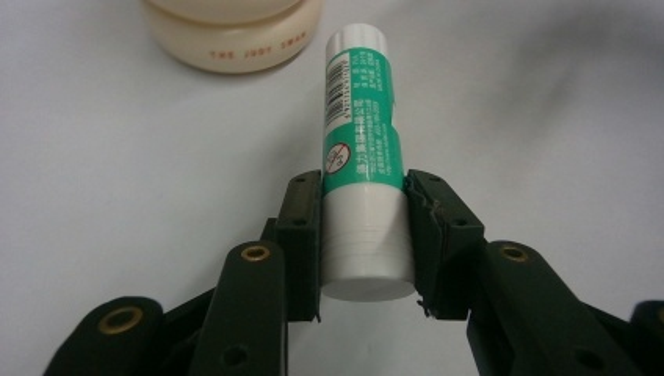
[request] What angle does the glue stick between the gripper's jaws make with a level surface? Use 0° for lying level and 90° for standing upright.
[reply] 2 degrees
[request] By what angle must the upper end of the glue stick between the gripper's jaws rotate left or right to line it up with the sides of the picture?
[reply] turn it 2 degrees right
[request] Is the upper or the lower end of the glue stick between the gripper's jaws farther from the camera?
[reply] the upper end
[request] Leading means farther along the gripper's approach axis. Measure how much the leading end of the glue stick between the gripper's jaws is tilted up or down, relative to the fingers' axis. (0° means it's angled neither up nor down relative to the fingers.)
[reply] 45 degrees up
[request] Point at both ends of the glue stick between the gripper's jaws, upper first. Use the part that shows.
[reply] (x=357, y=24) and (x=365, y=300)
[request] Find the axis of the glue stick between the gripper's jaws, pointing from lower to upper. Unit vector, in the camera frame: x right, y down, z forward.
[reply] (0.02, -0.89, 0.46)
